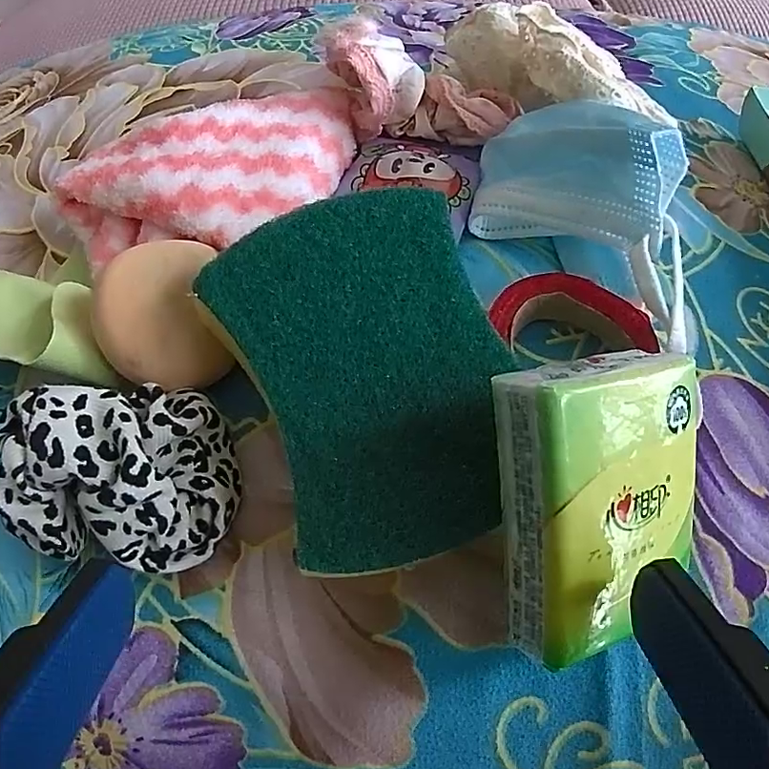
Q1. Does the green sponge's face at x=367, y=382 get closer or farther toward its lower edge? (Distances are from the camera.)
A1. closer

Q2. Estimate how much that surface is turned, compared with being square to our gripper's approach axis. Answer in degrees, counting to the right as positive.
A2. 2

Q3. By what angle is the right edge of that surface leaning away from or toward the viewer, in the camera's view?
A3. 1° away

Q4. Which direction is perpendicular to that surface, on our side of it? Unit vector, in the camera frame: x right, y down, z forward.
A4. [0.05, -0.33, -0.94]

